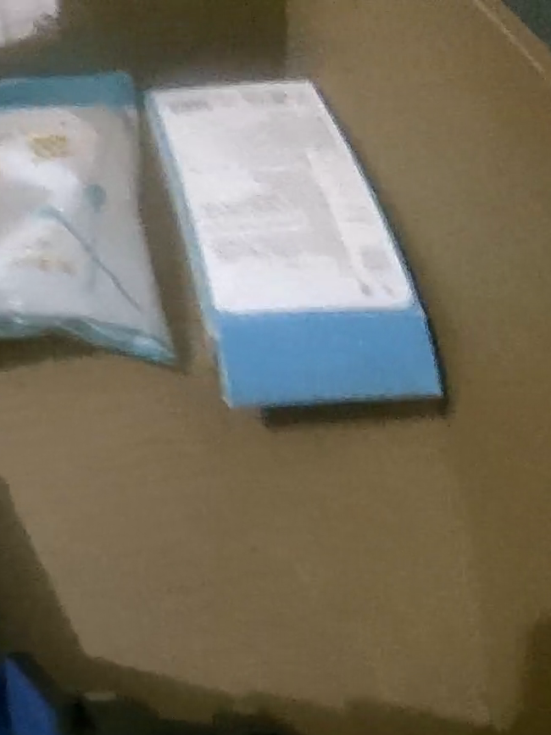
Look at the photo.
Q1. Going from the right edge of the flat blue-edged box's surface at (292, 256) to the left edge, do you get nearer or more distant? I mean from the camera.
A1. Nearer.

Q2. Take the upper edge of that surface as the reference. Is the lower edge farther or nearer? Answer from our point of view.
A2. Nearer.

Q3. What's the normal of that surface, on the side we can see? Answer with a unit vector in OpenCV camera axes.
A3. [0.13, -0.44, -0.89]

